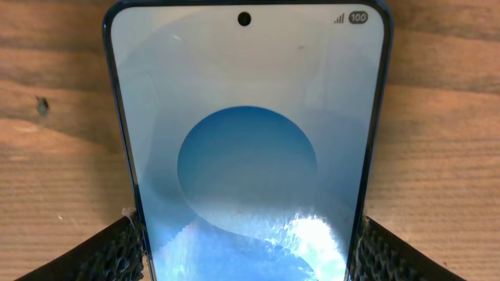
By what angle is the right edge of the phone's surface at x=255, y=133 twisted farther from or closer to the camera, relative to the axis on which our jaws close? 0°
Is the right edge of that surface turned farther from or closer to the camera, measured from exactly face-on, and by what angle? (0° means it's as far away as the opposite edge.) 0°
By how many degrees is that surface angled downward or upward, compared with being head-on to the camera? downward by 19°
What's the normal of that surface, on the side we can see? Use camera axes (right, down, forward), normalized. x=-0.02, y=0.35, z=-0.94
